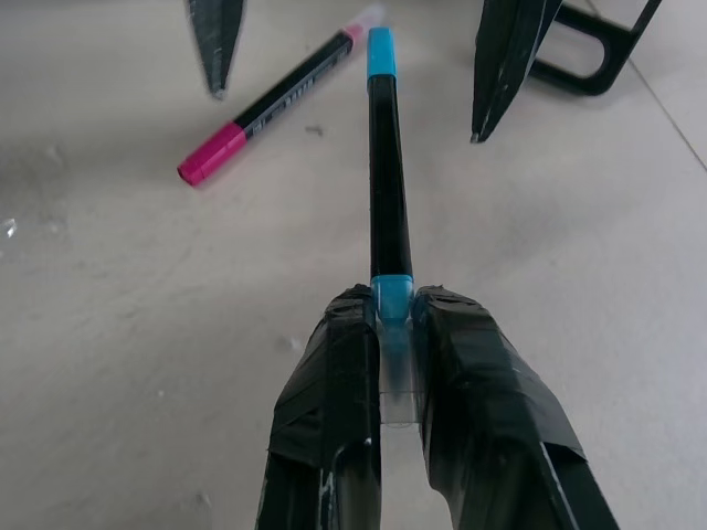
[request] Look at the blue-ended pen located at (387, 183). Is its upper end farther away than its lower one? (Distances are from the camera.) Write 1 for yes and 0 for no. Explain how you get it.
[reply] Ends: upper (377, 27); lower (395, 322)
Axis, lower to upper (right, down, forward): (-0.01, -0.87, 0.50)
Result: 1
